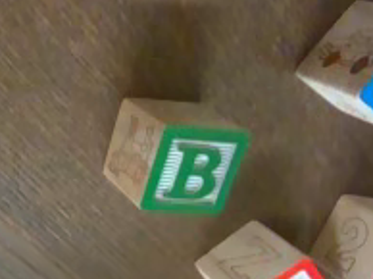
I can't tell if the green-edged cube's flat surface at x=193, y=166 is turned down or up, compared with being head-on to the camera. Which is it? Down.
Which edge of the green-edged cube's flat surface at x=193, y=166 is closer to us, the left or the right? Left.
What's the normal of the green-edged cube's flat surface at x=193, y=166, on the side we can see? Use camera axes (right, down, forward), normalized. x=0.48, y=0.36, z=-0.80
